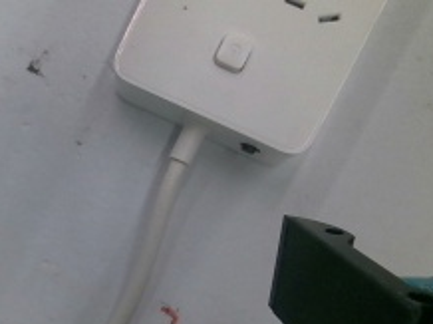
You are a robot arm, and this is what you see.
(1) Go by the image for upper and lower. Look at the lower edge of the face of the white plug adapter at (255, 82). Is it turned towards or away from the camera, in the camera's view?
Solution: Towards
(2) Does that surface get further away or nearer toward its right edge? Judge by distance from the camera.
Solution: Further away
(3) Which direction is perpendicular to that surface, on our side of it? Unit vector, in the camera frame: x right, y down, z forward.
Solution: (0.16, -0.14, -0.98)
